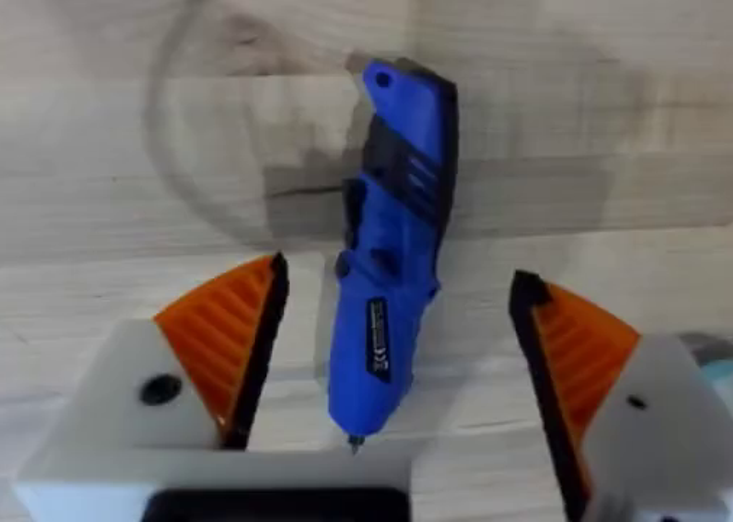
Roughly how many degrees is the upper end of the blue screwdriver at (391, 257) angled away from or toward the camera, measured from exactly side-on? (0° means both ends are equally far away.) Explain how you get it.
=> Ends: upper (430, 65); lower (351, 451)
Axis, lower to upper (right, down, forward): [0.17, -0.92, -0.36]
Result: toward by 23°
